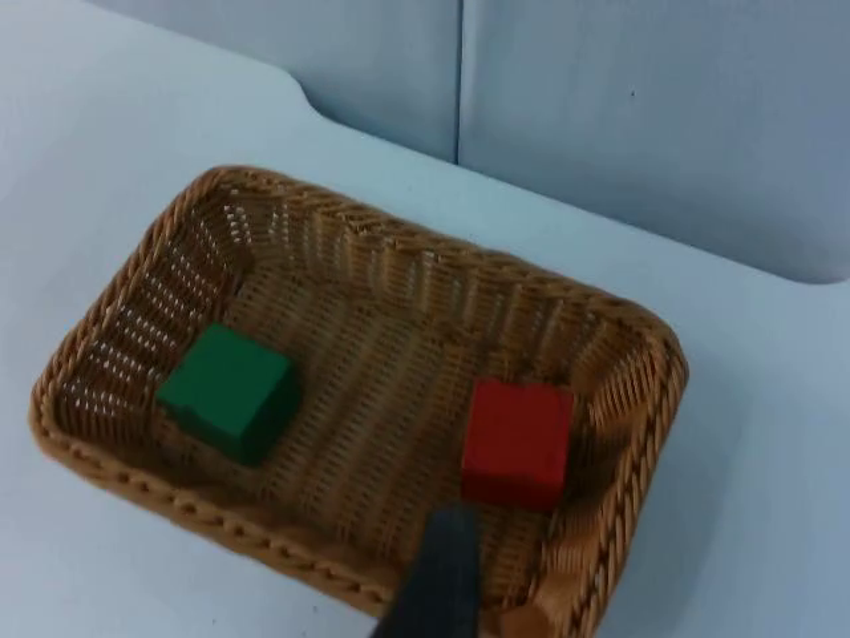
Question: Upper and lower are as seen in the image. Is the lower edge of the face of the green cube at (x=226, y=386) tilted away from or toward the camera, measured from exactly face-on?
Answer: toward

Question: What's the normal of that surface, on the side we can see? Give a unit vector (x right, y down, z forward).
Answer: (0.00, -0.50, -0.87)

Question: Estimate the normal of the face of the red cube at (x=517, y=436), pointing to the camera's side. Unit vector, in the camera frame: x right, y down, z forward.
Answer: (-0.03, -0.47, -0.88)

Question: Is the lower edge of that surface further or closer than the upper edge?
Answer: closer

